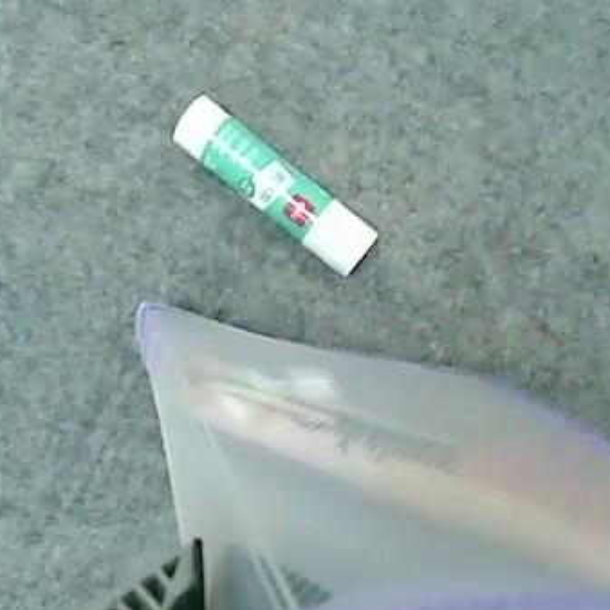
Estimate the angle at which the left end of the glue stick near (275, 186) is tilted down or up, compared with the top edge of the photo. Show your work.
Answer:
Ends: left (182, 113); right (363, 256)
Result: 38 degrees up.
